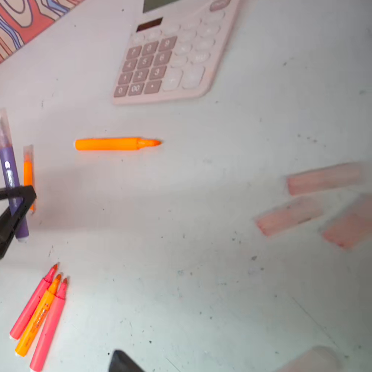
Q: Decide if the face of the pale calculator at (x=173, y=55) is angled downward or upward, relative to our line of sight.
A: Up.
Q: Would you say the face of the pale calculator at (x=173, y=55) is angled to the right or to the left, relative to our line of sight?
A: Left.
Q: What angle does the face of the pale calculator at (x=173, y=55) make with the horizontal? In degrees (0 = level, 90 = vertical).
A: 8 degrees.
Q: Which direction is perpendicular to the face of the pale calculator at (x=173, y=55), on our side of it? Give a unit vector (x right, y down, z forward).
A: (-0.26, -0.28, -0.92)
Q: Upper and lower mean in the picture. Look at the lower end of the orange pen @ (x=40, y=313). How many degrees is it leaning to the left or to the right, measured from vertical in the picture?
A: 27 degrees left.
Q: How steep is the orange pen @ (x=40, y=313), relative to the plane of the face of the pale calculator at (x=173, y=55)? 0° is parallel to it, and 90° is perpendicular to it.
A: 9 degrees.
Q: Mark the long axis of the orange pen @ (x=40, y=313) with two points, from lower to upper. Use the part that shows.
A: (x=19, y=355) and (x=60, y=274)
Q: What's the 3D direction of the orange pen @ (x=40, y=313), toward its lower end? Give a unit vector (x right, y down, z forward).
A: (-0.37, 0.87, -0.32)
